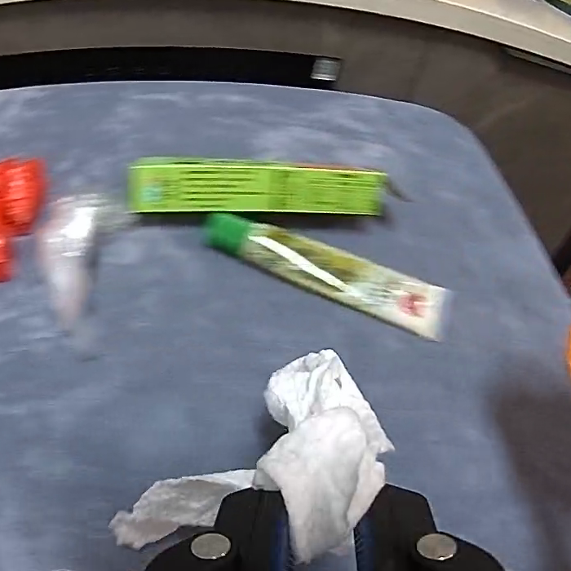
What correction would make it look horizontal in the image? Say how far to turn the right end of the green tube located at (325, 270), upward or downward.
Turn it 22° upward

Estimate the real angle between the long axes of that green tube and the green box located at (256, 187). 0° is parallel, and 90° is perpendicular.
23°

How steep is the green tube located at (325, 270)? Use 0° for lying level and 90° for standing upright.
6°

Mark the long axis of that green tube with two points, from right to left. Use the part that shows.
(445, 321) and (205, 222)

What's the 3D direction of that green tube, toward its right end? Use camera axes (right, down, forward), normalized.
x=0.93, y=0.38, z=-0.02

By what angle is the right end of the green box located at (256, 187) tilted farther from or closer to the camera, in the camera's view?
5° farther from the camera

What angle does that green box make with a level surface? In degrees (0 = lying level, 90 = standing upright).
1°

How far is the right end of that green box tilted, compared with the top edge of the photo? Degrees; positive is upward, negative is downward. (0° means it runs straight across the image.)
-2

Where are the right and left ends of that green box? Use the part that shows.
(385, 195) and (128, 185)

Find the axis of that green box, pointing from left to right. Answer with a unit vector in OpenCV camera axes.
x=0.99, y=0.02, z=0.15

